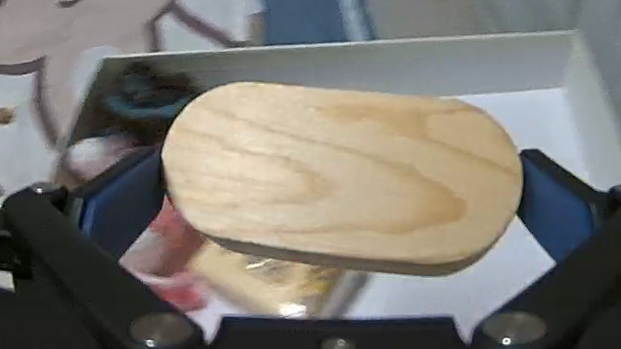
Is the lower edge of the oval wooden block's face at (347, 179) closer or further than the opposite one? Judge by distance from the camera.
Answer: Closer.
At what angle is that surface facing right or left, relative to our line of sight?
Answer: 0°.
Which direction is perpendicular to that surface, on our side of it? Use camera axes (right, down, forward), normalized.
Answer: x=-0.05, y=-0.37, z=-0.93
